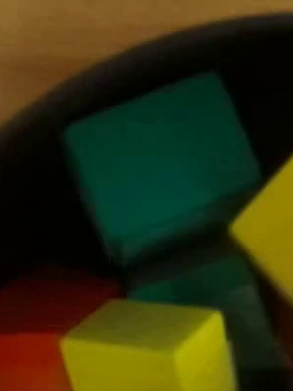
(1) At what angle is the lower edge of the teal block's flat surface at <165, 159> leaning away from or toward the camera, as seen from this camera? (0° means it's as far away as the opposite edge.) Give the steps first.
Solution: Normal (right, down, forward): (-0.12, -0.08, -0.99)
Result: toward the camera by 7 deg
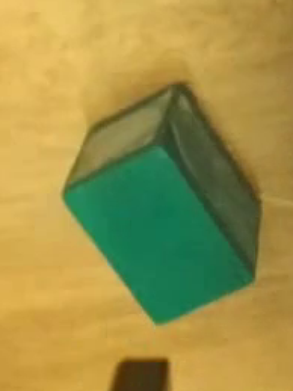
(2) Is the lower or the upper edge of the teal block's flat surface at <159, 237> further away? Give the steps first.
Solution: Normal (right, down, forward): (-0.12, 0.43, -0.89)
Result: the lower edge
